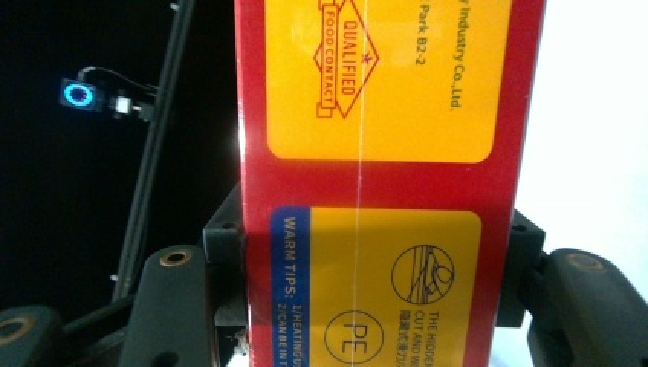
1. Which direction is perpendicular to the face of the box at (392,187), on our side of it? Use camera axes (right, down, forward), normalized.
x=-0.03, y=0.24, z=-0.97
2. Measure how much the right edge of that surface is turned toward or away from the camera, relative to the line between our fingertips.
Toward by 2 degrees.
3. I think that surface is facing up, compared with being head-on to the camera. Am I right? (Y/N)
N
